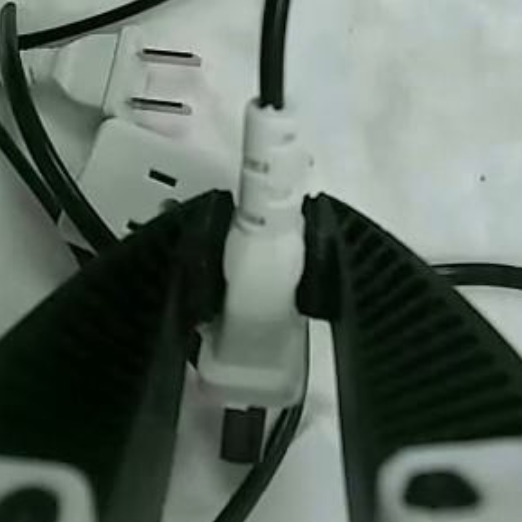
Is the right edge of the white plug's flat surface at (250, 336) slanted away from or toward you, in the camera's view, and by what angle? 5 deg away.
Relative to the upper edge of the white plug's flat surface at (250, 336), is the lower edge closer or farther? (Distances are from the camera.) Farther.
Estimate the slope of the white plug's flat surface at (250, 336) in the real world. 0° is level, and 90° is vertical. 38 deg.
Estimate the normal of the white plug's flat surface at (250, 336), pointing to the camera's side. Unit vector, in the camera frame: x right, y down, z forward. x=0.08, y=0.47, z=-0.88
